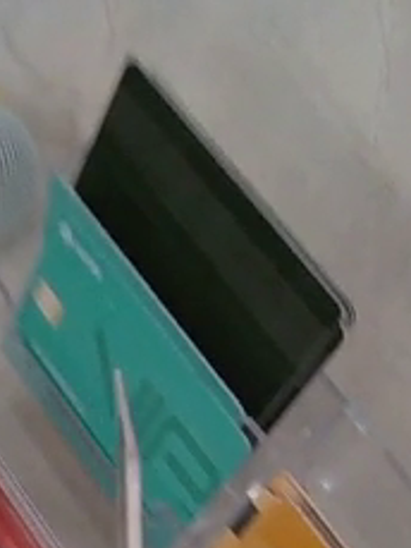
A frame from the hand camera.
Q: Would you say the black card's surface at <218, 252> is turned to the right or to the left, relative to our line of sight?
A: to the left
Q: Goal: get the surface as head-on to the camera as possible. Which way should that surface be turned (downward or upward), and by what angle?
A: 0°
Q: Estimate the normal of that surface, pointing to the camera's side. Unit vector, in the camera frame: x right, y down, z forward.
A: x=-0.62, y=0.01, z=-0.79
